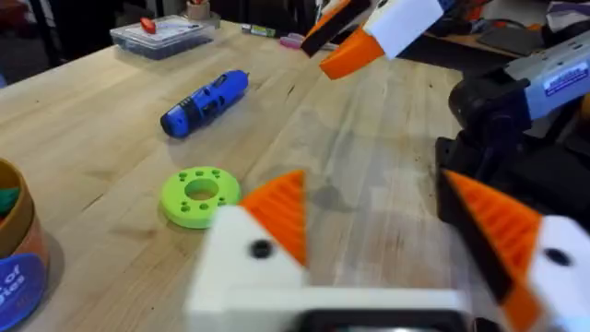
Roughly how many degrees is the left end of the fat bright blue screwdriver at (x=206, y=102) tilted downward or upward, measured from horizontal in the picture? 37° down
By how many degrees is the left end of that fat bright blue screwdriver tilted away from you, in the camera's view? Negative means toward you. -44
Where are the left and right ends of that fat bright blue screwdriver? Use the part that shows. (x=166, y=133) and (x=246, y=73)
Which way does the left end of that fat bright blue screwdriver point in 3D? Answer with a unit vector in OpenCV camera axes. x=-0.41, y=0.57, z=-0.71
